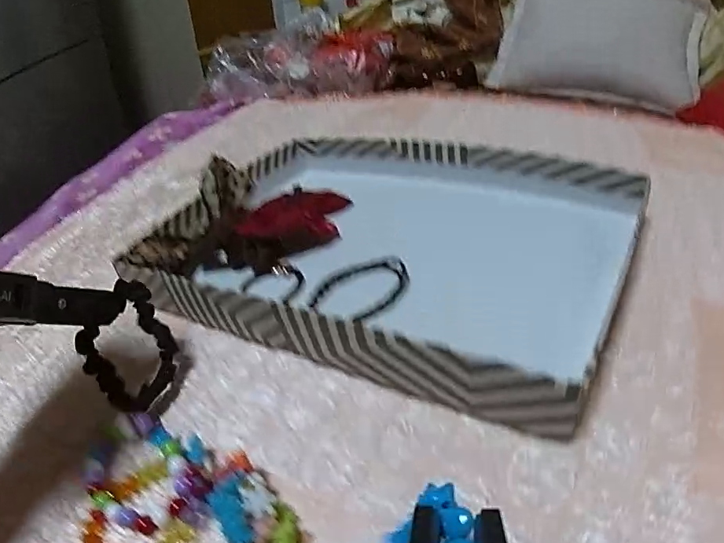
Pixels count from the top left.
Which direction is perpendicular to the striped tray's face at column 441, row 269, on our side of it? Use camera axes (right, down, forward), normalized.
(-0.18, -0.83, -0.53)
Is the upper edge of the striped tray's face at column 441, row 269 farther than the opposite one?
yes
